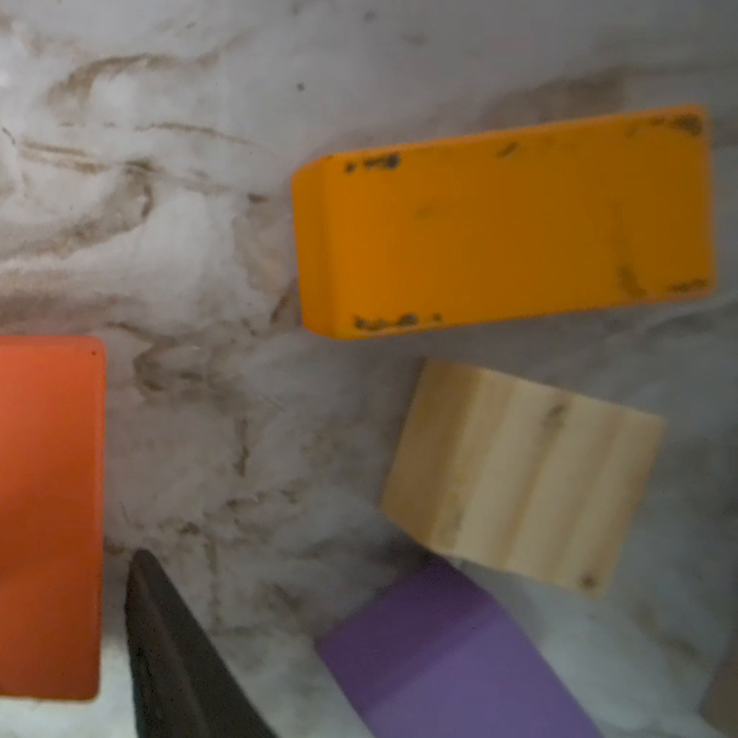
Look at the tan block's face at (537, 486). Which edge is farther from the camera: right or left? The right edge
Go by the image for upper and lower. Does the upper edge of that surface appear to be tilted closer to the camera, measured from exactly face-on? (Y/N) Y
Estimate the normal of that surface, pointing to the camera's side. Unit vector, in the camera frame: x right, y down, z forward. x=0.48, y=0.18, z=-0.86
